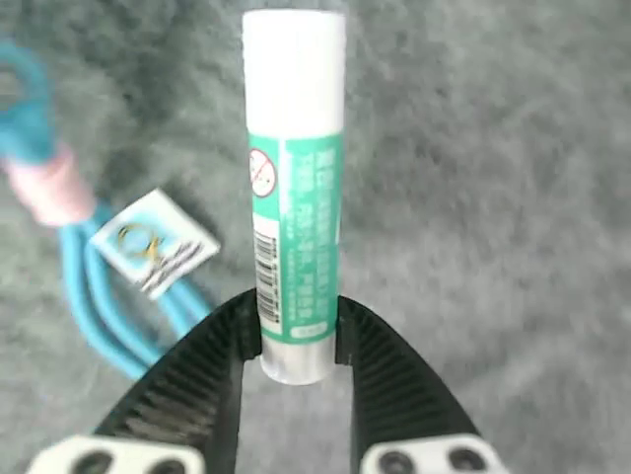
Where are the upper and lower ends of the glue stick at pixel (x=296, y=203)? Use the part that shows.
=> (x=293, y=9) and (x=298, y=384)
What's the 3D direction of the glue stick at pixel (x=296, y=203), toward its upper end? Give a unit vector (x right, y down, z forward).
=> x=0.01, y=-0.90, z=-0.45
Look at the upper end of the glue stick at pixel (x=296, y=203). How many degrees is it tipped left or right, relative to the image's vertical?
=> left by 1 deg
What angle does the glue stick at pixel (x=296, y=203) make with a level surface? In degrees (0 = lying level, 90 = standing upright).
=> 2 deg
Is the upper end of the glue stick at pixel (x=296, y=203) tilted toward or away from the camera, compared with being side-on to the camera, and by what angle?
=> toward the camera by 26 deg
